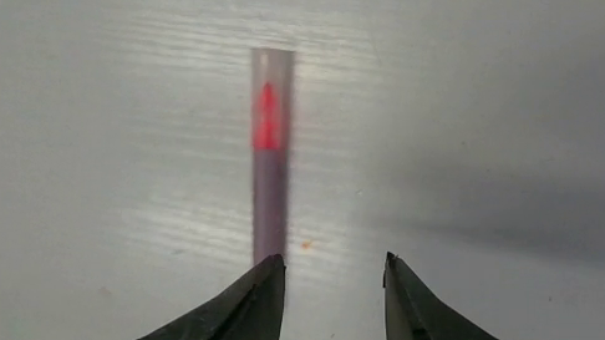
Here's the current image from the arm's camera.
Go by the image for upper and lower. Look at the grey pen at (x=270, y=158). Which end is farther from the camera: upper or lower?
Lower.
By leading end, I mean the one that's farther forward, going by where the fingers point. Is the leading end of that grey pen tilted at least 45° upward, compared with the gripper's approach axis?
Yes.
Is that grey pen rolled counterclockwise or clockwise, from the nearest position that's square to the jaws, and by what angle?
CW by 3°.
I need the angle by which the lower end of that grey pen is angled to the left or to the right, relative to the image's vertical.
0°.
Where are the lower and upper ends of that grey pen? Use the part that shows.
(x=271, y=263) and (x=270, y=48)
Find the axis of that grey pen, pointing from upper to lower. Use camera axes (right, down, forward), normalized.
[-0.02, 0.98, 0.21]
